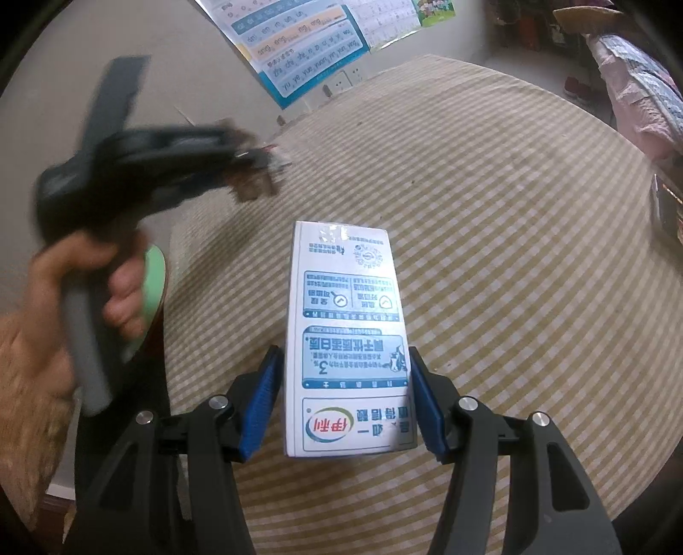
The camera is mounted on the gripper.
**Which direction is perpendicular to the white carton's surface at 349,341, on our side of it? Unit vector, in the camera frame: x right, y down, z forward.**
[0.04, -0.46, -0.89]

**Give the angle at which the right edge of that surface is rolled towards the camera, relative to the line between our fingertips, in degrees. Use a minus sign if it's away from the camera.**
-2

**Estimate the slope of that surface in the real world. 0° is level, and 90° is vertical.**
27°.

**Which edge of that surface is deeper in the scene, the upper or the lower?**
The upper edge.

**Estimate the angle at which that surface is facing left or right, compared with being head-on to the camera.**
Right by 4°.

